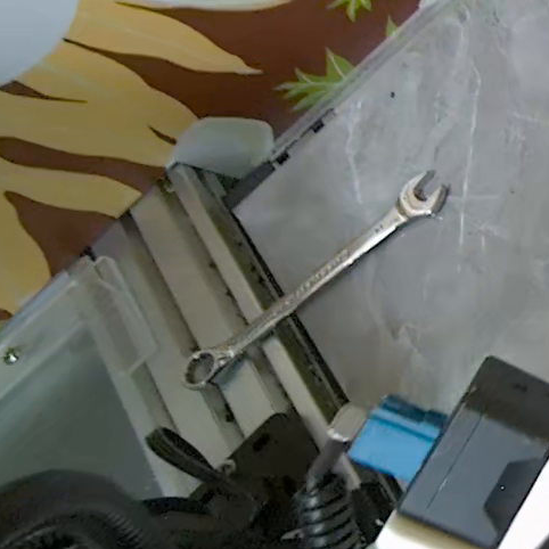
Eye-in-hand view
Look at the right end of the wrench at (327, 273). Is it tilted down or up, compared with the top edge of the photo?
Up
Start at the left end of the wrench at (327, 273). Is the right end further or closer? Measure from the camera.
Closer
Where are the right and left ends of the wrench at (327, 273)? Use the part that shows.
(442, 180) and (188, 385)
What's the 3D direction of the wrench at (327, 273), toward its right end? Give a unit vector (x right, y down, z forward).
x=0.67, y=-0.61, z=-0.43
